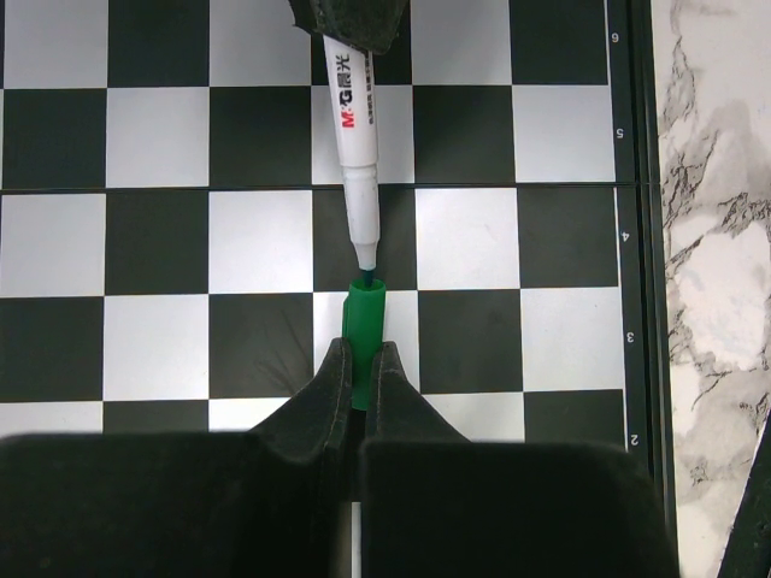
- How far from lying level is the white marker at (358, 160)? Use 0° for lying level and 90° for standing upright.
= 38°
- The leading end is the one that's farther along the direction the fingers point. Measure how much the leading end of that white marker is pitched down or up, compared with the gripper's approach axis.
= 75° up
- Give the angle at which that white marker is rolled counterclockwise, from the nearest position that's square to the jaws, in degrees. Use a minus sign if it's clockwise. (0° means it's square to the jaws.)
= 2
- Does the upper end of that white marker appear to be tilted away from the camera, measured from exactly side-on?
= nope
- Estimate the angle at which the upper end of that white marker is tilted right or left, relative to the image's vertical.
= 5° left
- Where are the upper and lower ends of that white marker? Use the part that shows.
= (348, 35) and (368, 270)
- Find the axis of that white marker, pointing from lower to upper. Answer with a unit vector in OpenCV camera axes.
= (-0.05, -0.83, -0.56)
